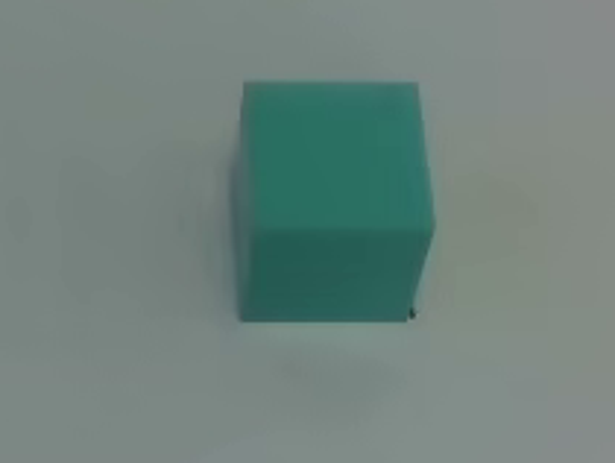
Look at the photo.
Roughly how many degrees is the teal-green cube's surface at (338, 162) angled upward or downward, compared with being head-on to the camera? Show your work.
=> Normal (right, down, forward): [0.07, -0.52, -0.85]
Result: up by 33 deg
